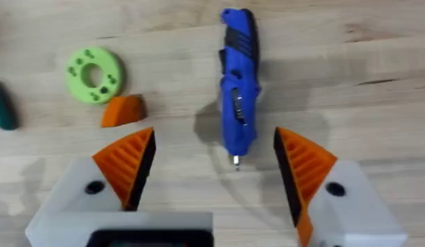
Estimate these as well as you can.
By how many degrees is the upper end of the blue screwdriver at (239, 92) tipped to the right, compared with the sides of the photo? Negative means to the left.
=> 3
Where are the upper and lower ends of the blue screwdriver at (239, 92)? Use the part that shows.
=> (243, 8) and (236, 170)
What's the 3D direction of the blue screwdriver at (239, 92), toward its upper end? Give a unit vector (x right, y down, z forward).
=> x=0.04, y=-1.00, z=-0.07
